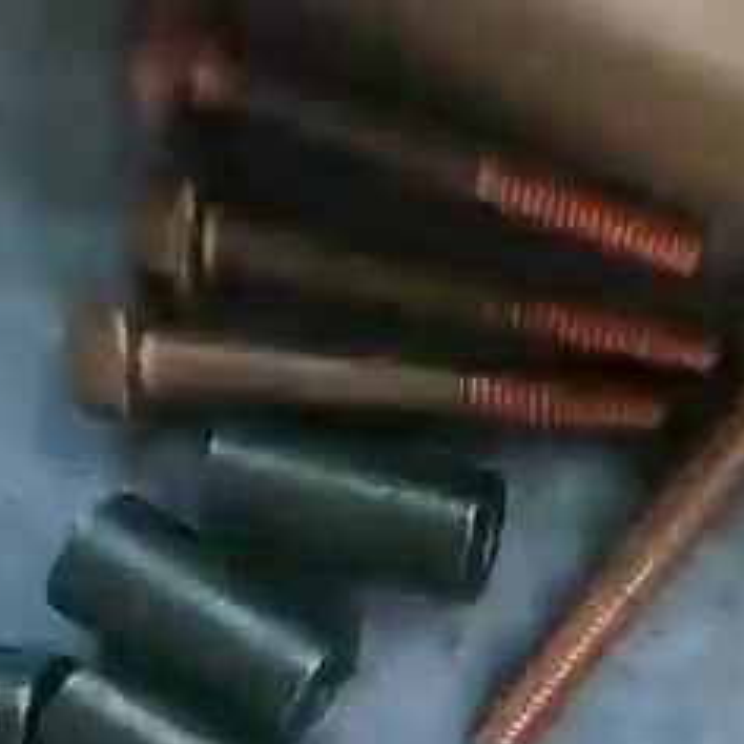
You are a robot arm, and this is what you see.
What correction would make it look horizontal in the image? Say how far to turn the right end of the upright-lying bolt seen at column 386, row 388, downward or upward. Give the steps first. Ends: right column 666, row 416; left column 67, row 356
Result: turn it upward by 6°
